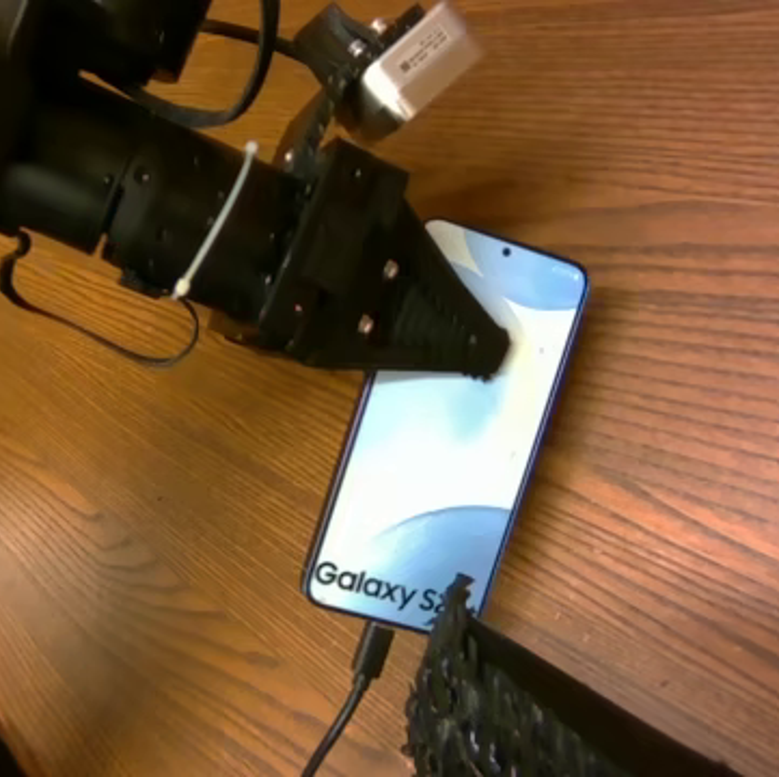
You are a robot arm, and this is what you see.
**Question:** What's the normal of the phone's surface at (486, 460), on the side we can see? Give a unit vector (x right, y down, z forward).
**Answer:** x=0.15, y=-0.04, z=-0.99

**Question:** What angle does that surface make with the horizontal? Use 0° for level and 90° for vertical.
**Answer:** 37 degrees

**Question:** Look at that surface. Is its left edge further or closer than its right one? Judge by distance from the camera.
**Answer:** Closer

